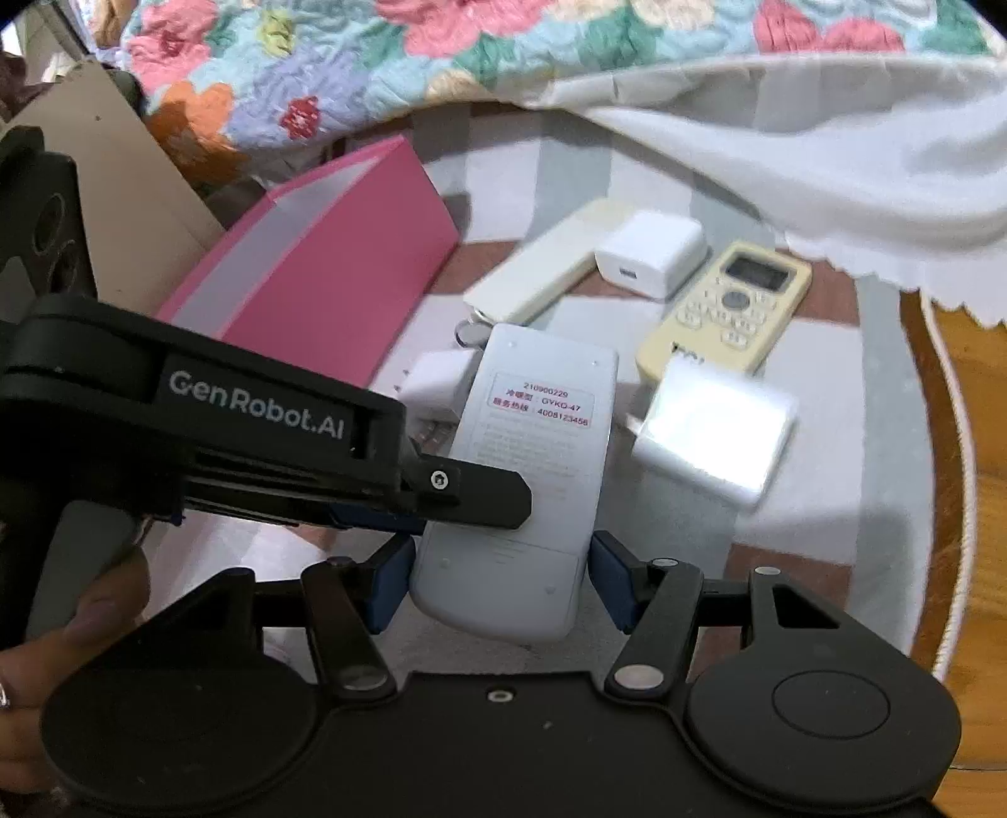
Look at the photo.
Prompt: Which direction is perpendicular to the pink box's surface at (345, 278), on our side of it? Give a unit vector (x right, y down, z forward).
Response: [0.86, 0.07, -0.51]

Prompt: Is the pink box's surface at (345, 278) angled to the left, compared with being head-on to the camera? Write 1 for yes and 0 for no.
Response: 0

